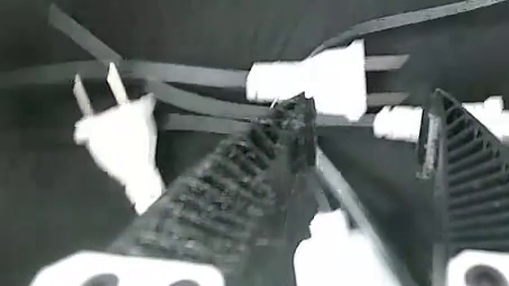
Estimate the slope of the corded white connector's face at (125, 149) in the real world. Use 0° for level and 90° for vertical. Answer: 8 degrees.
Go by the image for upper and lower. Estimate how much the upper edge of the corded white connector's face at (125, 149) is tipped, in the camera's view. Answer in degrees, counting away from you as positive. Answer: -7
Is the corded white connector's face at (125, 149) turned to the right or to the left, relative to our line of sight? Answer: To the left.
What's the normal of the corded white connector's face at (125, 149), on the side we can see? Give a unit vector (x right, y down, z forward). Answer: [-0.18, 0.11, -0.98]
